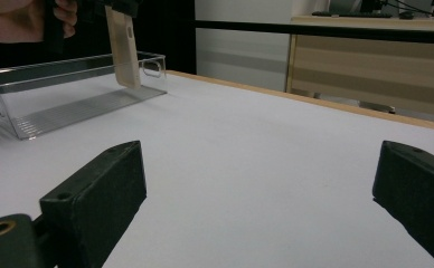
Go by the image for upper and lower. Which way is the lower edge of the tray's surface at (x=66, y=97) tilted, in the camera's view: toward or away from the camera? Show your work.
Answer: Normal (right, down, forward): [0.80, 0.35, -0.49]
Result: Away.
